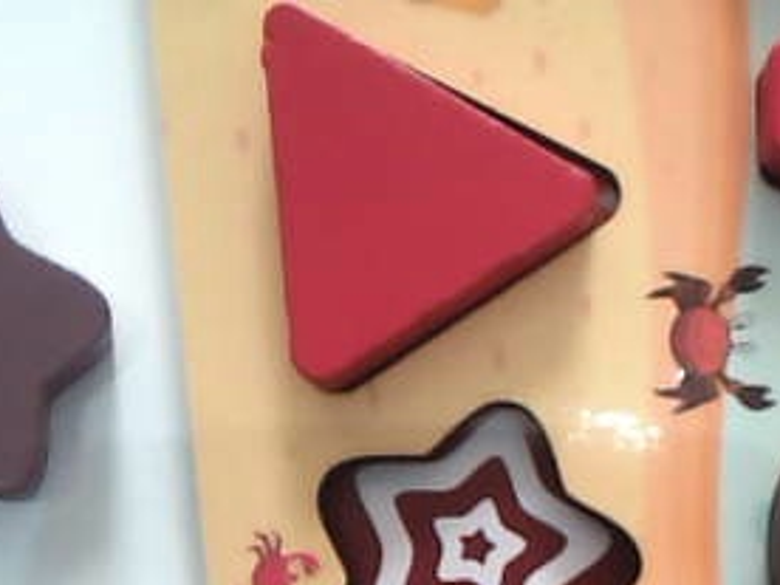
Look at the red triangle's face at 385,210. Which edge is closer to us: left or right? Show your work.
Normal (right, down, forward): (-0.16, -0.15, -0.98)
Result: The right edge
